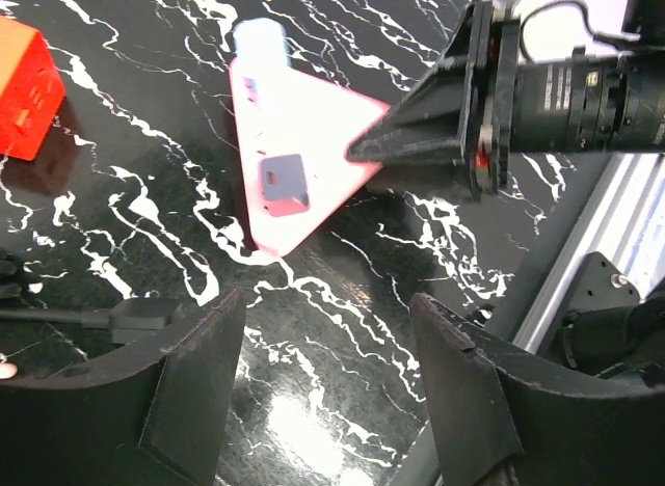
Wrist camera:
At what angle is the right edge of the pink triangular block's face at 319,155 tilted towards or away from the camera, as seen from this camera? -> Away from the camera by 7 degrees.
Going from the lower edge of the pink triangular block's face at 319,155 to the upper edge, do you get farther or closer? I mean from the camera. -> Farther.
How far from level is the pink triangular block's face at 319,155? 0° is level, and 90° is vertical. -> 13 degrees.
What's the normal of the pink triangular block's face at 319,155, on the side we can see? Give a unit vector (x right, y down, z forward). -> x=0.13, y=-0.22, z=-0.97
